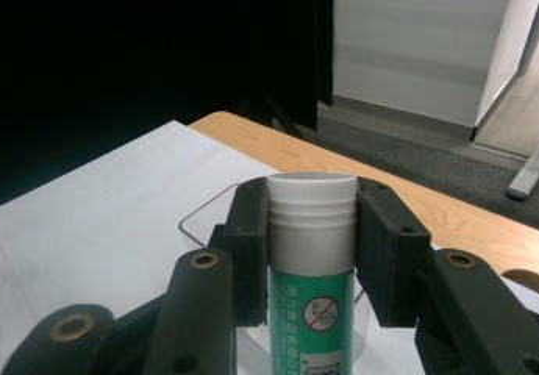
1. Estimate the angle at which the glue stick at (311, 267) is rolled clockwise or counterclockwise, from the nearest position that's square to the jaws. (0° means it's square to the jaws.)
counterclockwise by 2 degrees
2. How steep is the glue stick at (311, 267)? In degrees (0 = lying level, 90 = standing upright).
54 degrees
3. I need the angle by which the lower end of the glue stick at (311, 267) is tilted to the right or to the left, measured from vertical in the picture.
to the right by 1 degree
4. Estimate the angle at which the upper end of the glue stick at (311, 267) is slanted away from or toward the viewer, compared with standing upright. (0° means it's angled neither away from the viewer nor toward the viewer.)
away from the viewer by 36 degrees
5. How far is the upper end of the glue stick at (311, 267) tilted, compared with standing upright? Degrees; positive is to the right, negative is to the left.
0
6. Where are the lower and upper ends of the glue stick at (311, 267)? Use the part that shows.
(313, 374) and (310, 172)
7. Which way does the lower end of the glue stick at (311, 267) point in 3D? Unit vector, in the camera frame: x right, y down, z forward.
[0.03, 1.00, 0.06]
